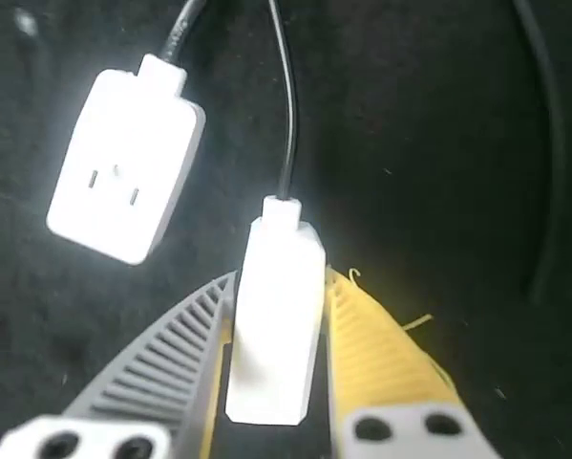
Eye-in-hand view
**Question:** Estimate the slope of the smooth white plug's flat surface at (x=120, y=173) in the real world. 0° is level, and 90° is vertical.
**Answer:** 7°.

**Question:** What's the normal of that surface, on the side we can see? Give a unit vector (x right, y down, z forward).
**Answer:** x=0.04, y=0.25, z=-0.97

